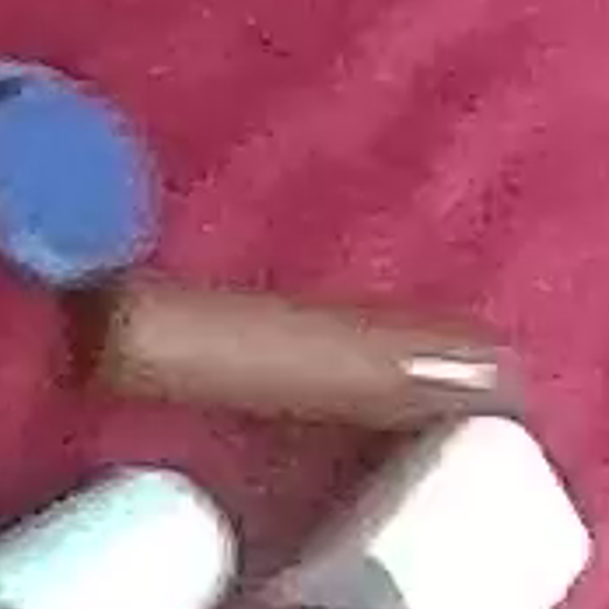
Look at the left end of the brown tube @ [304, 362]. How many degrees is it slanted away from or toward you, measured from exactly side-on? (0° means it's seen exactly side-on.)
34° toward
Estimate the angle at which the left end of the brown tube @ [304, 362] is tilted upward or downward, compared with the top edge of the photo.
7° up
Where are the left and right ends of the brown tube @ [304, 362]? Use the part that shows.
[84, 334] and [521, 388]
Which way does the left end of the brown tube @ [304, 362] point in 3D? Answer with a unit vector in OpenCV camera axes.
x=-0.82, y=-0.12, z=-0.56
